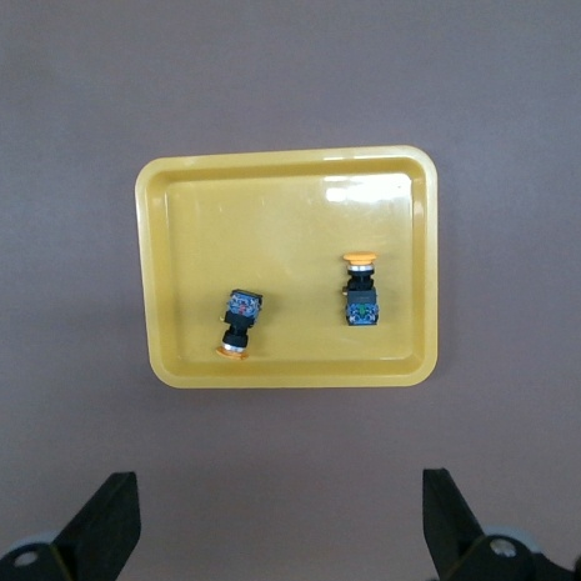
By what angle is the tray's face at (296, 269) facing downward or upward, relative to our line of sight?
5 deg downward
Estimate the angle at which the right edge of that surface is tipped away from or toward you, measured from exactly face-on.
7 deg toward me
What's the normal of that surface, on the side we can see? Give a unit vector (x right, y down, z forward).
(-0.14, 0.13, -0.98)
